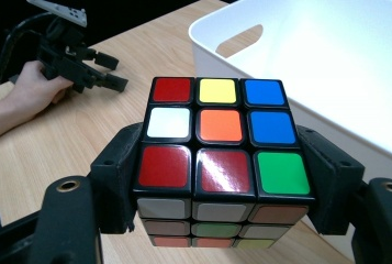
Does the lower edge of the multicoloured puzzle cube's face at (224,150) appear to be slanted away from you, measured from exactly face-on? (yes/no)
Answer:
No
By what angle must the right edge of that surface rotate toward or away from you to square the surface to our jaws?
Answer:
0°
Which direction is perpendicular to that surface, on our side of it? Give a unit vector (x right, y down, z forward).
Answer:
(0.01, -0.58, -0.82)
